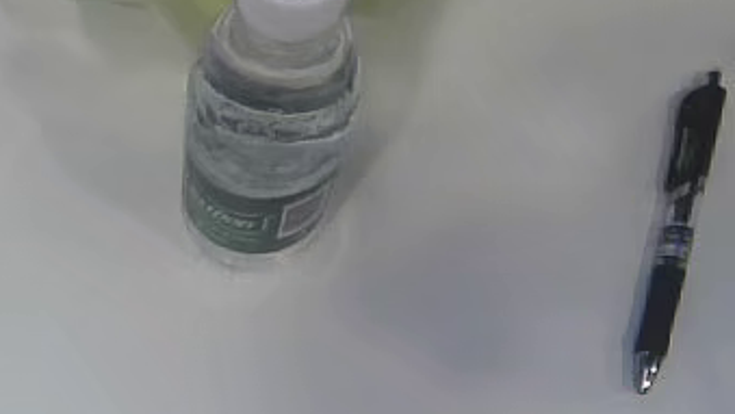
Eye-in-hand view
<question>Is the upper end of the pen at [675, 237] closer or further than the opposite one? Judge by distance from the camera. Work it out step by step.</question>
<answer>Ends: upper [708, 72]; lower [642, 393]
Axis, lower to upper (right, down, forward): (0.22, -0.87, 0.45)
Result: further</answer>
